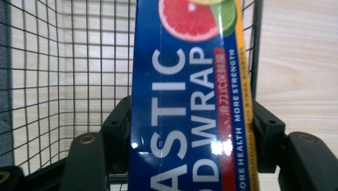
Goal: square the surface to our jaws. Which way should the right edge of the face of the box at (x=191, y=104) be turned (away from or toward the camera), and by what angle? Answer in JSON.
{"turn": "toward", "degrees": 1}
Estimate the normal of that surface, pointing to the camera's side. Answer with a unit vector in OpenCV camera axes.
(0.02, -0.14, -0.99)
